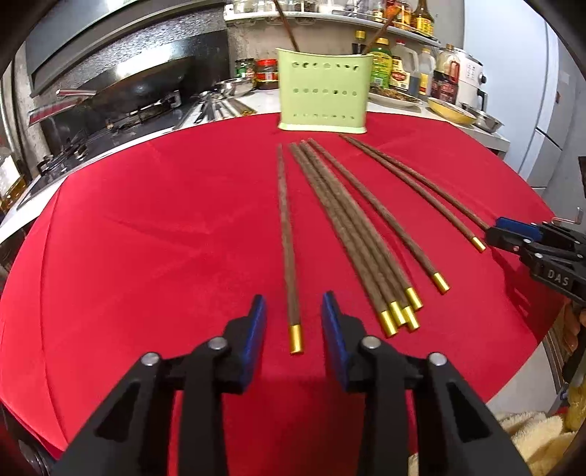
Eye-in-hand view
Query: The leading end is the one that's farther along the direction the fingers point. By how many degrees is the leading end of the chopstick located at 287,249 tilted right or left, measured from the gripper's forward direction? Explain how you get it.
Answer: Ends: upper 278,144; lower 297,354
Axis, lower to upper (right, down, forward): x=-0.08, y=-0.74, z=0.67
Fingers: x=-0.01, y=-0.23, z=0.97
Result: 5 degrees left.
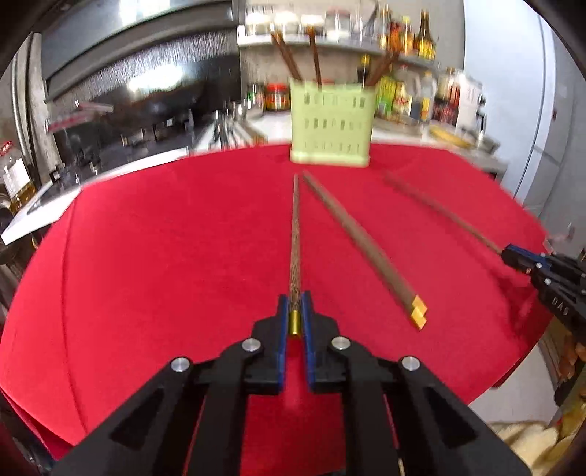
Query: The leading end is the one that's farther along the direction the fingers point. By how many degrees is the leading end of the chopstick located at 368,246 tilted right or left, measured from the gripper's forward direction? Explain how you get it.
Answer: Ends: upper 303,172; lower 426,325
Axis, lower to upper (right, down, forward): x=-0.34, y=-0.63, z=0.70
Fingers: x=-0.01, y=-0.23, z=0.97
Result: 22 degrees left.
